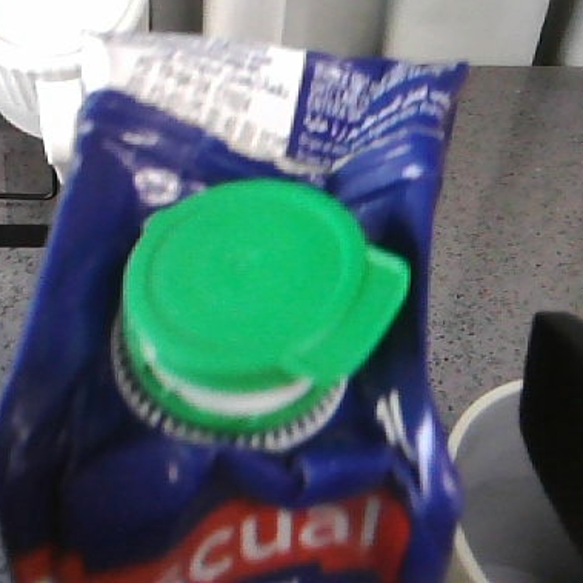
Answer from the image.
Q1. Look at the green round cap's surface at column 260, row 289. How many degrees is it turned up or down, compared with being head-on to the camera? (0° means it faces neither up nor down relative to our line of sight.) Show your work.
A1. Normal (right, down, forward): x=0.00, y=-0.54, z=-0.84
Result: 33 degrees up.

